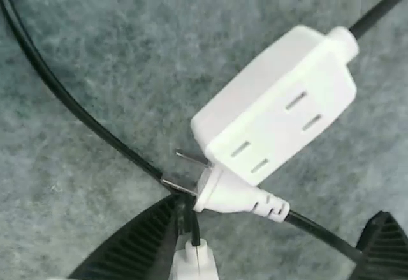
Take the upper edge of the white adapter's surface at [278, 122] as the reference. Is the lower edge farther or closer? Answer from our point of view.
farther
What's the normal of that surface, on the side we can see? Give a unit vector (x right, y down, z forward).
x=0.07, y=0.42, z=-0.91
